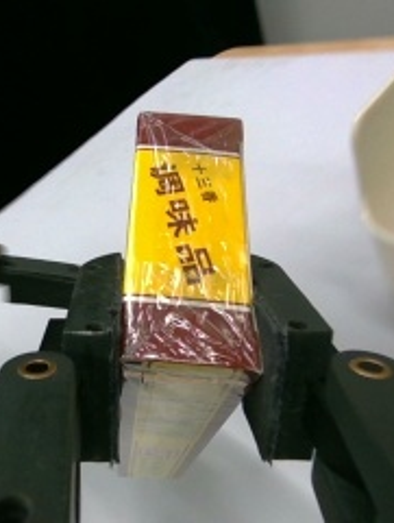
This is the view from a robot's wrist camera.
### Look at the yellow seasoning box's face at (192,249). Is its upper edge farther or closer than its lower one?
farther

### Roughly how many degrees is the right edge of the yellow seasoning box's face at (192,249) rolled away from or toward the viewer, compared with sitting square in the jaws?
2° away

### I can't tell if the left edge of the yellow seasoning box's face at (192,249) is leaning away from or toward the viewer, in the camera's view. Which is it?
toward

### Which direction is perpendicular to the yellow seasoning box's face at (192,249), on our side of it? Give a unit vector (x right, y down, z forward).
x=0.16, y=-0.54, z=-0.83

